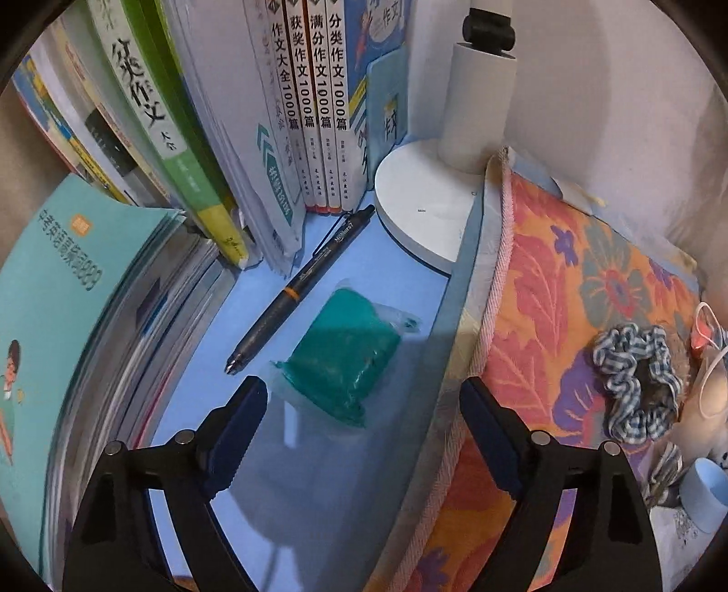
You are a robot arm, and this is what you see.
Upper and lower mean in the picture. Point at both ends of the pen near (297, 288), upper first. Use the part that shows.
(373, 206) and (227, 374)

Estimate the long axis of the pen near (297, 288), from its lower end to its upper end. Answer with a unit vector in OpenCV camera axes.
x=0.54, y=-0.72, z=0.42

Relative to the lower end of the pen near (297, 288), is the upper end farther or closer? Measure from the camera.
Farther.

